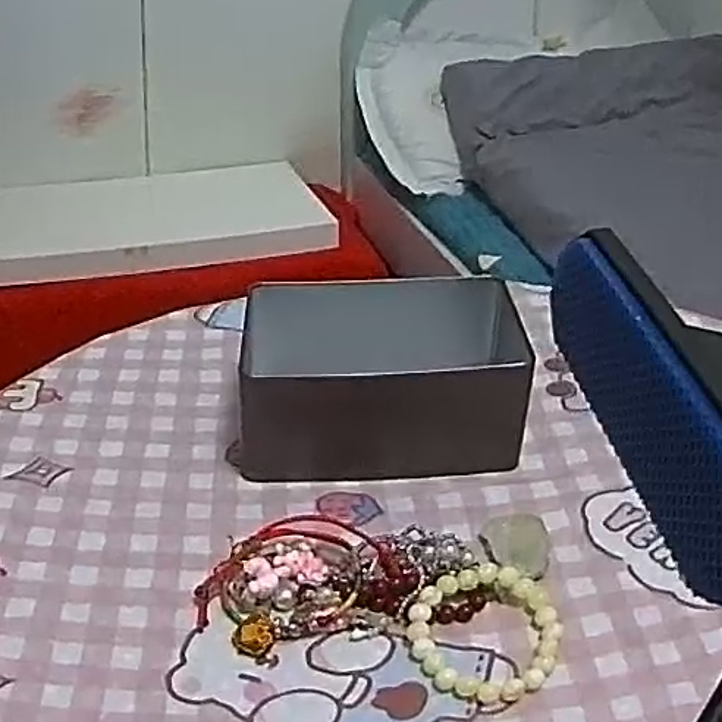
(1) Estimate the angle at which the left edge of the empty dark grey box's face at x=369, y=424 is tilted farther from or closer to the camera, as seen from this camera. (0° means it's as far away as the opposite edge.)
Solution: 5 degrees closer to the camera
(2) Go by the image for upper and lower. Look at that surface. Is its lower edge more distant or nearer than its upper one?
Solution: more distant
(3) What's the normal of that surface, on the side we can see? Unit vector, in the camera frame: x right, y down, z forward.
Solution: x=0.06, y=0.55, z=-0.83
